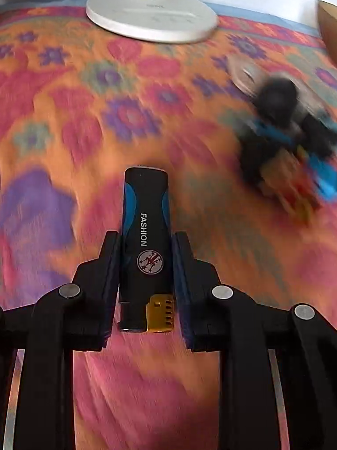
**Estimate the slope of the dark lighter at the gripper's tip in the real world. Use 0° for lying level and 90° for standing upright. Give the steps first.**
Ends: upper (146, 166); lower (145, 332)
Axis, lower to upper (right, down, forward): (-0.05, -0.85, 0.52)
Up: (0.21, -0.41, -0.89)
Result: 7°

